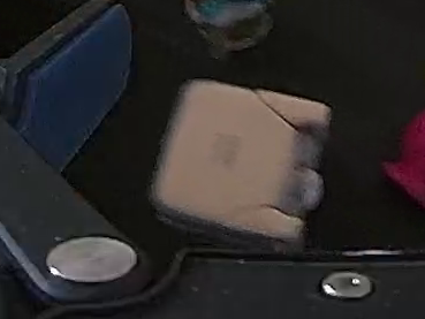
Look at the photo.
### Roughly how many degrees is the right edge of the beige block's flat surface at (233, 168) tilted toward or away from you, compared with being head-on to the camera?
7° toward

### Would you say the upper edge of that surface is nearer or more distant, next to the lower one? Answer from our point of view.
more distant

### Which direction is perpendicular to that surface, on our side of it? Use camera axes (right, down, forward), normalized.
(-0.14, -0.24, -0.96)

